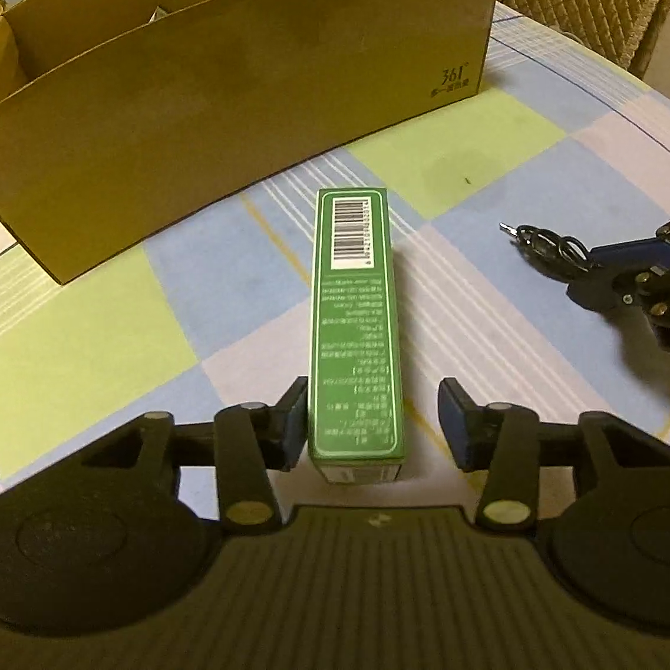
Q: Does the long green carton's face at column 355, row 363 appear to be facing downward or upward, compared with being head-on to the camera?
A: up
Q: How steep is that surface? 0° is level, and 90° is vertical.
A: 2 deg
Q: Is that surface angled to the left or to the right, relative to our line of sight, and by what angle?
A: left by 3 deg
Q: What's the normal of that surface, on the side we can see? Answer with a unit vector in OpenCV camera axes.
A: [-0.09, -0.46, -0.88]
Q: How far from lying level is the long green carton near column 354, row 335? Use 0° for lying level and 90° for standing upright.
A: 3 deg
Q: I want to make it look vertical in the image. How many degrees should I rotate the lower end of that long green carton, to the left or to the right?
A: turn it left by 3 deg
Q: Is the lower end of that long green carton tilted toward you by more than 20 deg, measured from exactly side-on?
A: yes
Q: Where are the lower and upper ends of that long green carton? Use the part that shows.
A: column 362, row 484 and column 348, row 186
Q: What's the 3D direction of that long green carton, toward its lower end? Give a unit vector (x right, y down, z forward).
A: [0.01, 0.88, -0.48]
